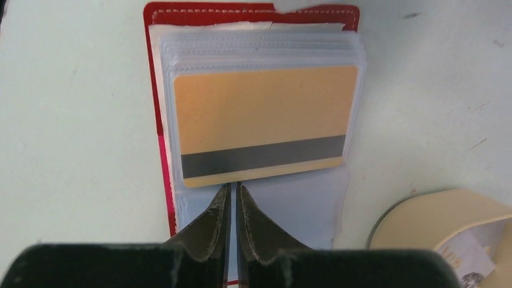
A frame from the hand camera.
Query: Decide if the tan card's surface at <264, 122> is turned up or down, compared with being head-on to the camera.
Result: down
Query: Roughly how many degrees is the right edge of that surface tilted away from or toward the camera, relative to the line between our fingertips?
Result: away by 14°
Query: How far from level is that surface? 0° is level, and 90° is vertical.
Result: 6°
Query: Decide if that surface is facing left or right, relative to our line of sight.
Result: right
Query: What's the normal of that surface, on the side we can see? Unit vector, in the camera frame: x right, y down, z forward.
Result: [0.31, 0.40, -0.86]
